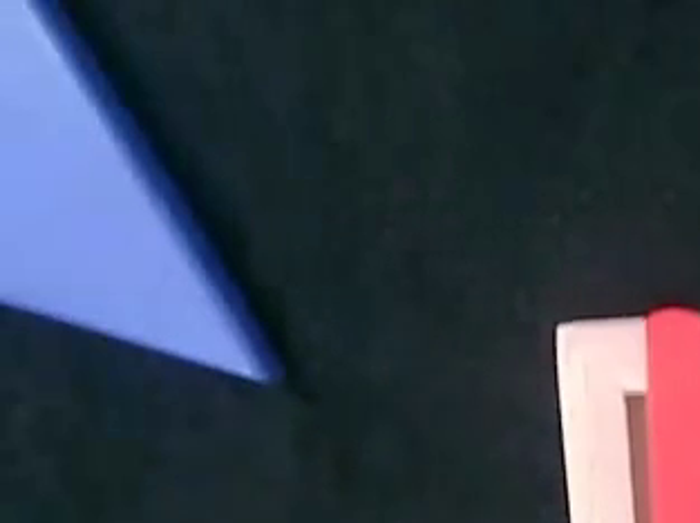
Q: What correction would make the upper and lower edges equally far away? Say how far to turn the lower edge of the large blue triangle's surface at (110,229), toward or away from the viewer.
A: turn it 3° away from the viewer
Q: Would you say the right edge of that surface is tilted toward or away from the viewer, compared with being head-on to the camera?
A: toward
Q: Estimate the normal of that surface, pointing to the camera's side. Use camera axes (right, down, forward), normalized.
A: [-0.29, -0.05, -0.96]
